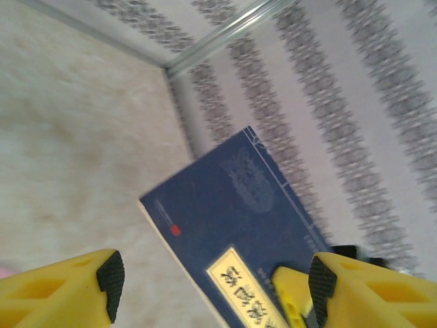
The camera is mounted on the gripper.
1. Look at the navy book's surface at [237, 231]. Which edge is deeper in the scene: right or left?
the right edge
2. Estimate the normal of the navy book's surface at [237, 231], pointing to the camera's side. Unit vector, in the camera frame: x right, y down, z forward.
x=0.42, y=-0.25, z=-0.87
